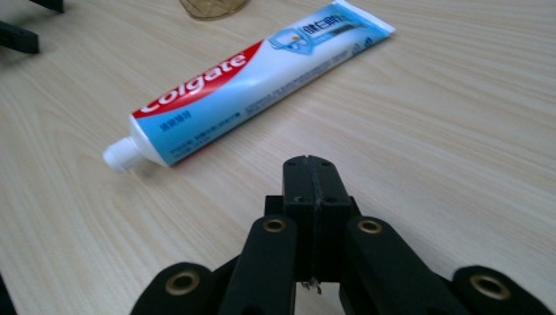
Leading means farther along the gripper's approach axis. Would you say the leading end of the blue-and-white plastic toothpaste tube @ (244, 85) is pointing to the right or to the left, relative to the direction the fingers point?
Right.

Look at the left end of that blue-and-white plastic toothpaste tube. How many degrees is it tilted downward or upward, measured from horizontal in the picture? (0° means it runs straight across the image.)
31 degrees down.

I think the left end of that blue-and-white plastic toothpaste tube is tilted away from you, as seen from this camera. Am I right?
No.

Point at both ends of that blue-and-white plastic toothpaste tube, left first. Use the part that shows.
(110, 166) and (383, 2)

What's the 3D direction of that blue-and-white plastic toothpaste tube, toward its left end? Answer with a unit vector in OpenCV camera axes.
x=-0.78, y=0.56, z=-0.29

